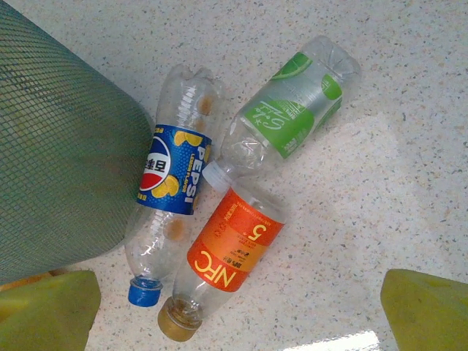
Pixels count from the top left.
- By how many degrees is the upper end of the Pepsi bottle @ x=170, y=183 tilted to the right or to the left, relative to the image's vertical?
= 15 degrees right
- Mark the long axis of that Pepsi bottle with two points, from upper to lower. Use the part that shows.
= x=201, y=67 and x=139, y=305
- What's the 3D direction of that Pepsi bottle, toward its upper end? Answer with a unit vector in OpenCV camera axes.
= (0.25, -0.97, 0.01)
